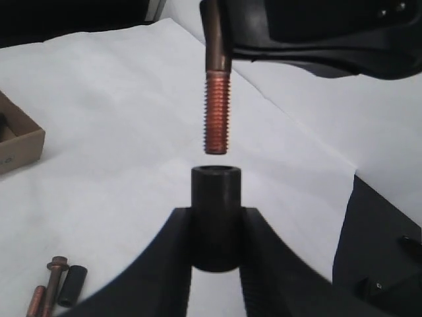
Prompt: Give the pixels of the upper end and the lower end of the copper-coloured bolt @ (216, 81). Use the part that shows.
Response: (214, 0) and (218, 154)

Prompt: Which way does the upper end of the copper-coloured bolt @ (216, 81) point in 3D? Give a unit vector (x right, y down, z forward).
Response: (-0.02, -0.99, 0.12)

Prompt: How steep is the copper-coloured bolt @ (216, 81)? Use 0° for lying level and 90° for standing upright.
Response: 32 degrees

